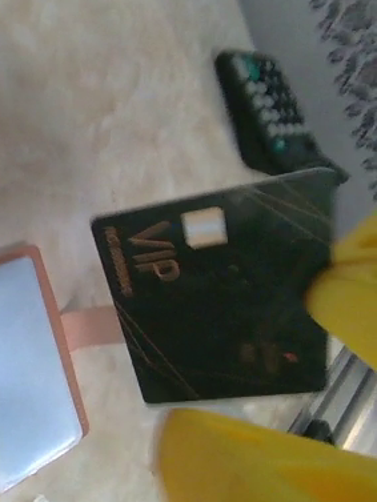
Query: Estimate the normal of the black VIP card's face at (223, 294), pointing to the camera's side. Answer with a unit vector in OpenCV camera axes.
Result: (0.07, 0.57, -0.82)
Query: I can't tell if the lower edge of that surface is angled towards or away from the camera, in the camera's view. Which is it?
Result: away
